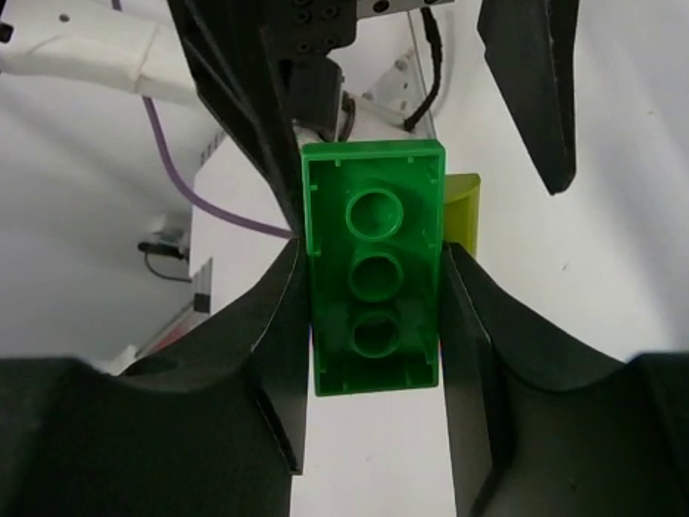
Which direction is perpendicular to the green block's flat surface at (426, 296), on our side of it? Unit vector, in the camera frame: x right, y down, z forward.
x=0.00, y=0.30, z=-0.95

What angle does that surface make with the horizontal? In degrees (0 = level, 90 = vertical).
63°

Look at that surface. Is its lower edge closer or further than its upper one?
further

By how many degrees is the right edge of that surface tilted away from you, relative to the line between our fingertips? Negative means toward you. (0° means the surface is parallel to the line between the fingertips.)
3

